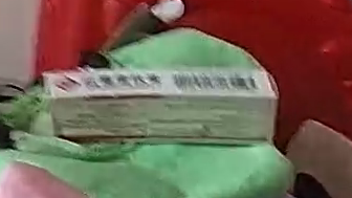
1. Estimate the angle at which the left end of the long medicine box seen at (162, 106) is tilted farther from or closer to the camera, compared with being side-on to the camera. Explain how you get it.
Ends: left (46, 108); right (277, 110)
Axis, right to left (right, down, forward): [-1.00, 0.04, -0.09]
Result: closer to the camera by 4°
